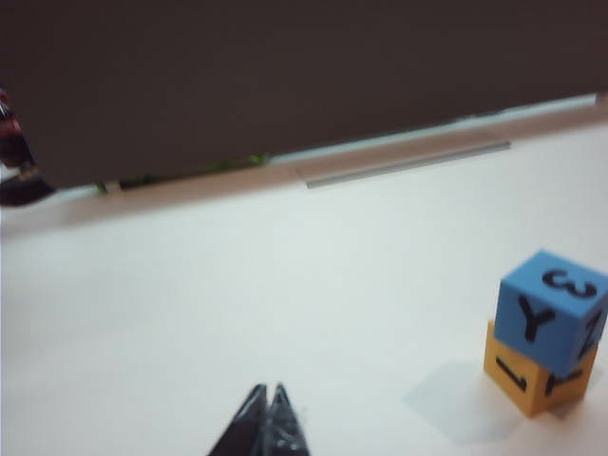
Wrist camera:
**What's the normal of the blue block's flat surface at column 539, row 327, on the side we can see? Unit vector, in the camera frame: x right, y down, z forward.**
[-0.83, 0.36, -0.43]

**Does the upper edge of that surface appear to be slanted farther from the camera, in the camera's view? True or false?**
false

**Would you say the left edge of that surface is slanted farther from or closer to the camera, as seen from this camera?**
farther from the camera

